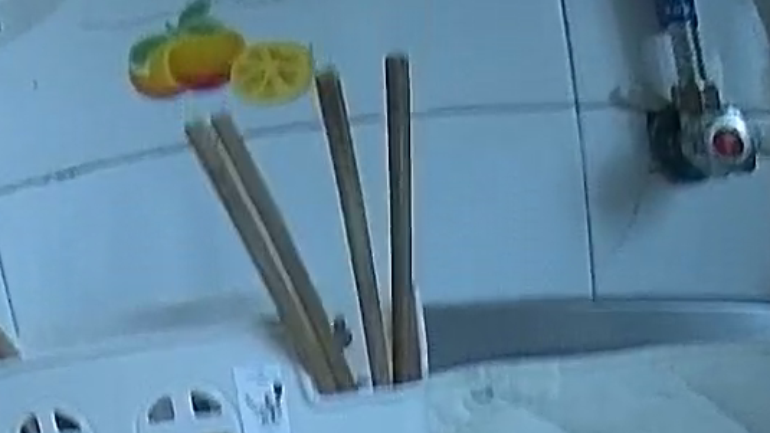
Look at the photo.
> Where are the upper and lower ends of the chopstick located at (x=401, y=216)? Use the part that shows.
(x=395, y=53) and (x=404, y=381)
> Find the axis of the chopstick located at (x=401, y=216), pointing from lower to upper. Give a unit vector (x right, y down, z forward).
(-0.02, -0.88, -0.47)
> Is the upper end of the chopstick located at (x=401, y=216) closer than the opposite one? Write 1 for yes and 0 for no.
1
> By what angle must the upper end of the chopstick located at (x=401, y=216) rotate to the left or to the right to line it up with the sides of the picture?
Turn it 2 degrees right.
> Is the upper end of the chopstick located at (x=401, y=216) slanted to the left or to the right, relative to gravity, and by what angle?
6 degrees right.
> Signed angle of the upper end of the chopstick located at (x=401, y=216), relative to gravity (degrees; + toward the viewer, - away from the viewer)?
24
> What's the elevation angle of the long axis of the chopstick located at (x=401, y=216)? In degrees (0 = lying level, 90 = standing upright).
66 degrees.
